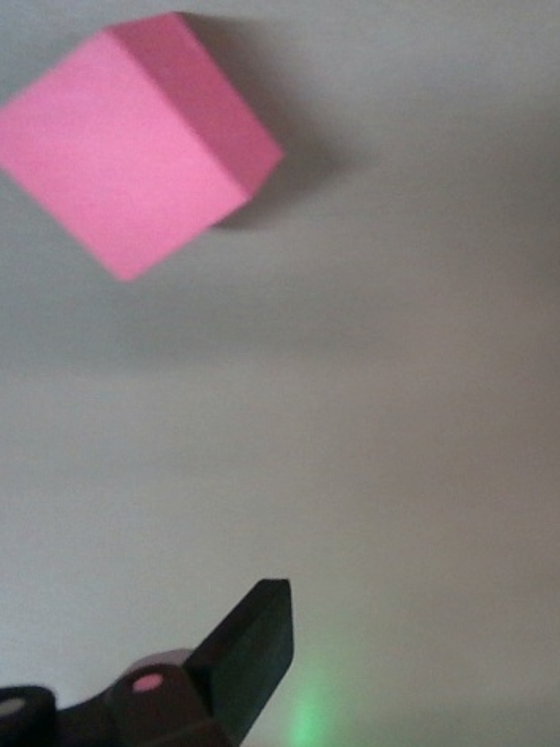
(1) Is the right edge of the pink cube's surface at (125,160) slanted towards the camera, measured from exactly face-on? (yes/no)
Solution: Yes.
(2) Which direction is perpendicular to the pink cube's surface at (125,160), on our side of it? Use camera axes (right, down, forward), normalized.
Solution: (-0.22, 0.55, -0.80)
